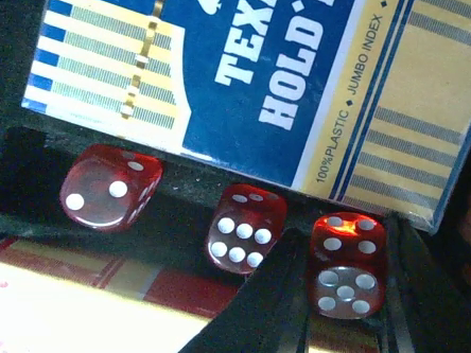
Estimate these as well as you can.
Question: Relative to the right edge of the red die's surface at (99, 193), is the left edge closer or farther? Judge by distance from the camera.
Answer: Farther.

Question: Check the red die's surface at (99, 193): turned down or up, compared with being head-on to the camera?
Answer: Down.

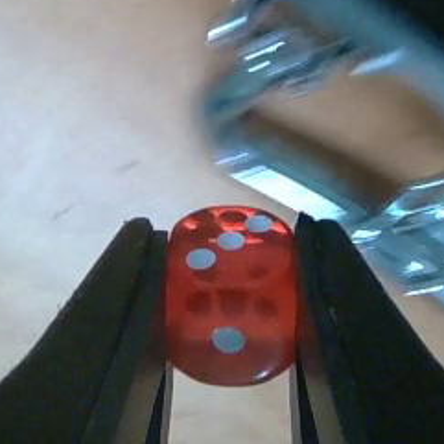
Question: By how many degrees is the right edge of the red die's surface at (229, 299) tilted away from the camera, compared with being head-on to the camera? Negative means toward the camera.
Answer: 0

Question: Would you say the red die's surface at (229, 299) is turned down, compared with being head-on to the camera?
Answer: No.

